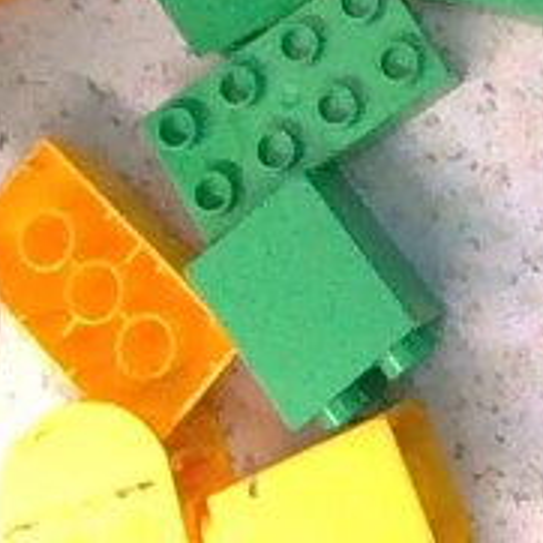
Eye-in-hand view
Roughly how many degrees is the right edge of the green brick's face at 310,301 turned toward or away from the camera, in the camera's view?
Toward the camera by 16 deg
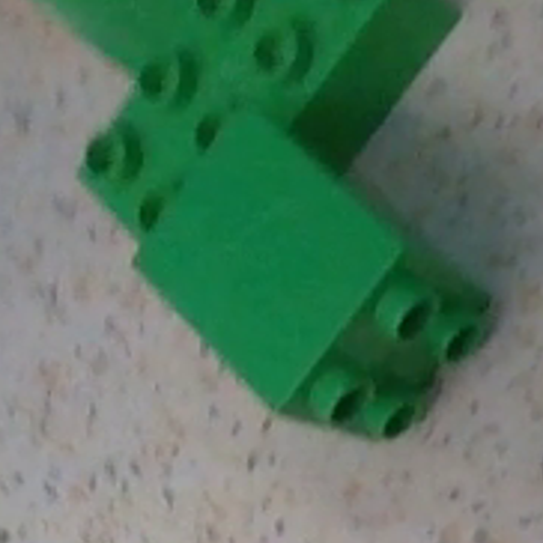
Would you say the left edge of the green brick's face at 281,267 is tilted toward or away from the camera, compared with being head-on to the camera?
Away from the camera
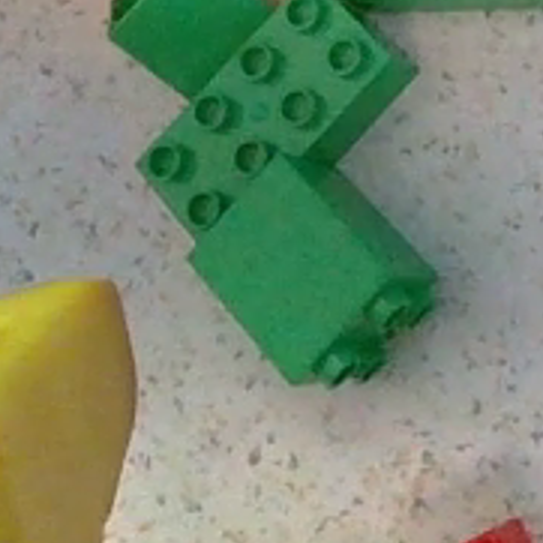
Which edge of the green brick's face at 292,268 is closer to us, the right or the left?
The right edge
